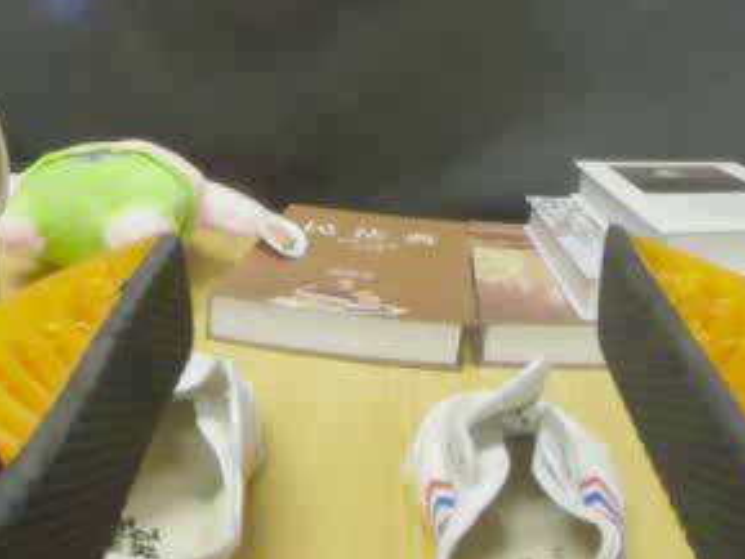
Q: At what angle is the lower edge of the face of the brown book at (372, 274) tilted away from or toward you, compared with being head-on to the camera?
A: 67° toward
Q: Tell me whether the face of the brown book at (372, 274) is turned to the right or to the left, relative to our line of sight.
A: right
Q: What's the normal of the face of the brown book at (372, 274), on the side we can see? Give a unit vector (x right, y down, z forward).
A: (0.10, -0.91, -0.39)
